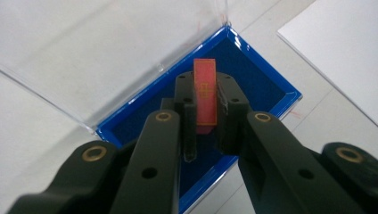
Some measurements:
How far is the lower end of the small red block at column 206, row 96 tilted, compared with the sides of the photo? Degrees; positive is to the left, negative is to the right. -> -2
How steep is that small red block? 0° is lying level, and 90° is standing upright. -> 6 deg
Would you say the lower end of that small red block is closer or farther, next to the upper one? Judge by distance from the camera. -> Closer
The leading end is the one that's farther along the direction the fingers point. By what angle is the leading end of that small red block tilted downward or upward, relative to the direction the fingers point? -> 64 deg up
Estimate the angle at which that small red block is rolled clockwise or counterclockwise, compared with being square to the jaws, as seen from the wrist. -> 2 deg CCW
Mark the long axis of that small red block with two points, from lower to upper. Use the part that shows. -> column 208, row 133 and column 205, row 58
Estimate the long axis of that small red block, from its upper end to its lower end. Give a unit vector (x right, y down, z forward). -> (0.02, 0.99, -0.15)
